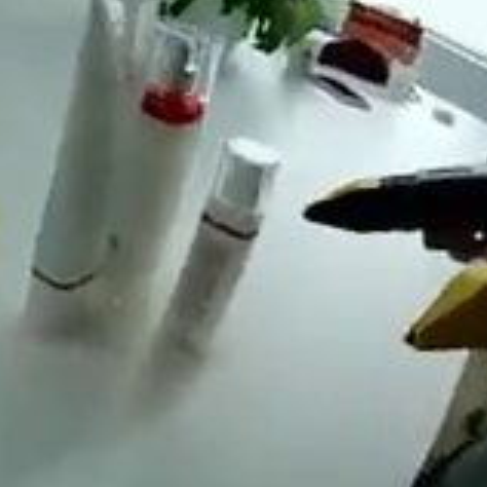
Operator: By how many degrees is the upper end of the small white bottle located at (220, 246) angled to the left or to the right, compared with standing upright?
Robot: 0°.
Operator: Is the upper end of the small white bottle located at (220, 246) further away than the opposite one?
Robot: No.
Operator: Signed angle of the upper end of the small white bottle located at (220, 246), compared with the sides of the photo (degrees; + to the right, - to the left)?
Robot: 21
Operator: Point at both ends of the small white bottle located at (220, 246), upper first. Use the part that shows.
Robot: (258, 141) and (179, 349)
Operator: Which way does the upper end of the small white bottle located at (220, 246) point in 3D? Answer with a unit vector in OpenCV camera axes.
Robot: x=0.35, y=-0.86, z=-0.38
